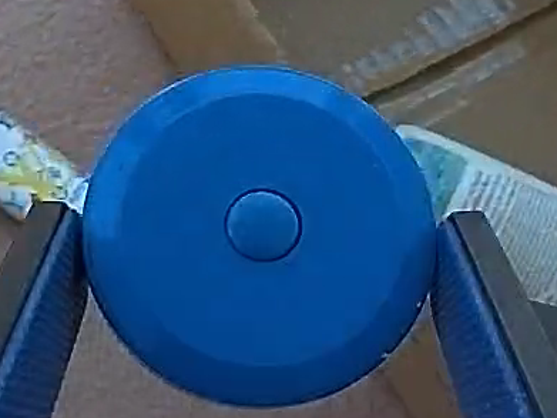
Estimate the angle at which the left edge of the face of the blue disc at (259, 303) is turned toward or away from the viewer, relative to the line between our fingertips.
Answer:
2 deg toward
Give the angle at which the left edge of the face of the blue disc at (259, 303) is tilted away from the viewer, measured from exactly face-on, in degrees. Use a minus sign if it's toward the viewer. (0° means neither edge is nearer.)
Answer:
-3
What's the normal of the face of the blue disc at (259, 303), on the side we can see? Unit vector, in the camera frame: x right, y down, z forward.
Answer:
(0.06, -0.13, -0.99)
